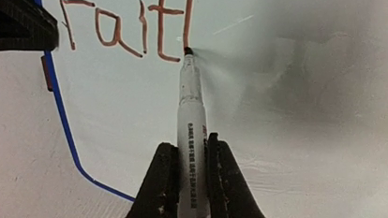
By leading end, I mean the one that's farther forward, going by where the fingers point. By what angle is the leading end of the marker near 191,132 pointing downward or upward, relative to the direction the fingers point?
6 degrees down
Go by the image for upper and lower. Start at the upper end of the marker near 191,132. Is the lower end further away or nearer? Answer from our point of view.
nearer
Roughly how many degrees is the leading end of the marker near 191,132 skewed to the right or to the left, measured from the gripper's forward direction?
1 degree left
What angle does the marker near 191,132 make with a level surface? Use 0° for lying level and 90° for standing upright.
32 degrees
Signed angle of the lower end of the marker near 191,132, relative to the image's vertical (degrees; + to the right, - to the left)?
1
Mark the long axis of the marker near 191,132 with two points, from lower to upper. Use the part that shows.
193,217 and 189,48
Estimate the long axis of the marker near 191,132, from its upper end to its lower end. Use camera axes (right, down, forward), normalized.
[0.02, 0.66, -0.75]
